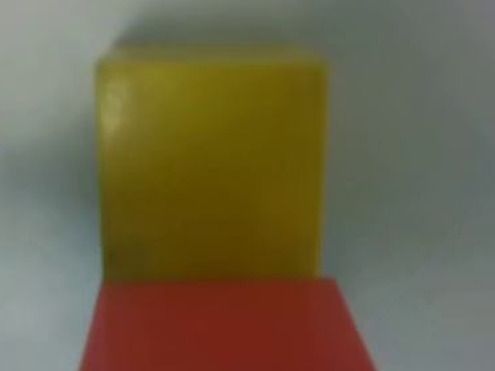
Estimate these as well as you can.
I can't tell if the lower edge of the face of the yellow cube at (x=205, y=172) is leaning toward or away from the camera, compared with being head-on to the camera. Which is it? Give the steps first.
Normal (right, down, forward): (0.09, 0.23, -0.97)
Result: Away
